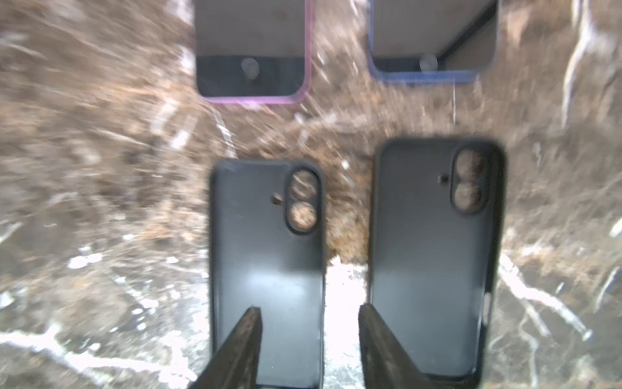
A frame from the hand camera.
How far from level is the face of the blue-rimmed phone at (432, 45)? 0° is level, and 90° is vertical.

2°

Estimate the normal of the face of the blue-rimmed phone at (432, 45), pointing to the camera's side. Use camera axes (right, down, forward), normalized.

x=-0.07, y=0.11, z=-0.99

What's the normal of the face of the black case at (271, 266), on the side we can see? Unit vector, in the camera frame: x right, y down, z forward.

x=-0.05, y=0.08, z=-1.00

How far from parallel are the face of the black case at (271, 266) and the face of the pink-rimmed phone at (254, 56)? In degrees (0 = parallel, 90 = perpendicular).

1°

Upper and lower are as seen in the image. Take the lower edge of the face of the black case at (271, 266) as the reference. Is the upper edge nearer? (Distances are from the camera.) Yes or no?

yes

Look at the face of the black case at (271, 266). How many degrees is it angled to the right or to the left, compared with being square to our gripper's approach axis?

4° left

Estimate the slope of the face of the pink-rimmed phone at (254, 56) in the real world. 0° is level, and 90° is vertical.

1°

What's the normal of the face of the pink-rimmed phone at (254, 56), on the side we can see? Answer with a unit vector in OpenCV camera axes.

x=-0.06, y=0.07, z=-1.00

